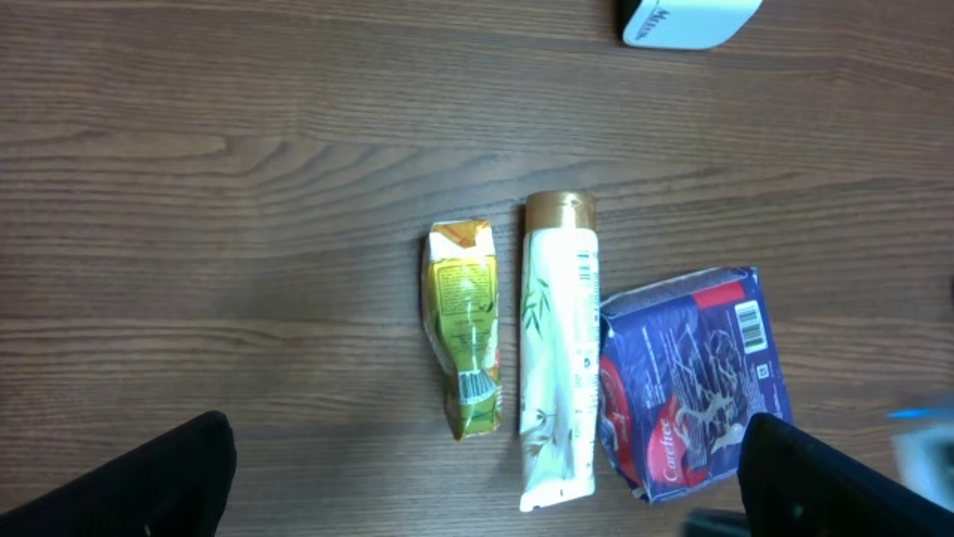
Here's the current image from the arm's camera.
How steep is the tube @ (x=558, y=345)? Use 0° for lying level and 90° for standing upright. 0 degrees.
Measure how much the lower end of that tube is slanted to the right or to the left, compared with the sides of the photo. 1 degree left.
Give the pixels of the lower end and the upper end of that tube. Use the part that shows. (x=555, y=514) and (x=561, y=191)
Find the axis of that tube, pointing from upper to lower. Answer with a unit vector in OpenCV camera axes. (-0.02, 1.00, -0.06)
